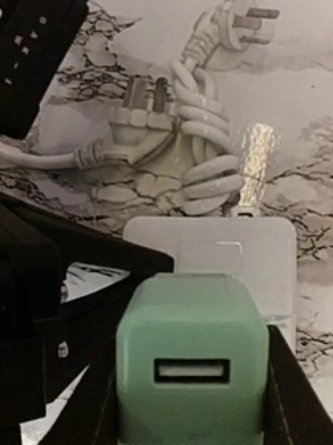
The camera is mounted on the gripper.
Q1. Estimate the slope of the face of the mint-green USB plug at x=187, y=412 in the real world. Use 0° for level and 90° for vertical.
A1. 14°

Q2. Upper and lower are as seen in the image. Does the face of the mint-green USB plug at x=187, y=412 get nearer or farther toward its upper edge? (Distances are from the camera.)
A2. nearer

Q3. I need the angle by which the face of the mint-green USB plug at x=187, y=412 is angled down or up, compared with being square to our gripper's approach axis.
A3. 33° up

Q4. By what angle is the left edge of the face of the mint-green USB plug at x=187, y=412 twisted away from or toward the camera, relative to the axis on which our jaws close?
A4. 0°

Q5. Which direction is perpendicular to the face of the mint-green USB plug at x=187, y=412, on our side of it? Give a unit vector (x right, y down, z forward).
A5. [-0.01, 0.10, -0.99]

